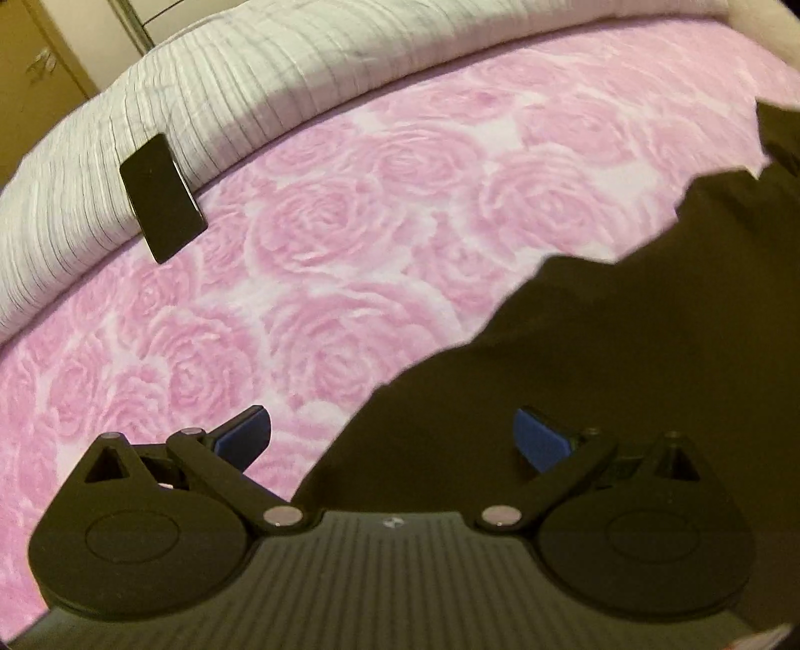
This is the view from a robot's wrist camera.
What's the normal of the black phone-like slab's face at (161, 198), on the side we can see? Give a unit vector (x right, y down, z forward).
x=0.11, y=0.02, z=-0.99

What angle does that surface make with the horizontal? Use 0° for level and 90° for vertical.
32 deg

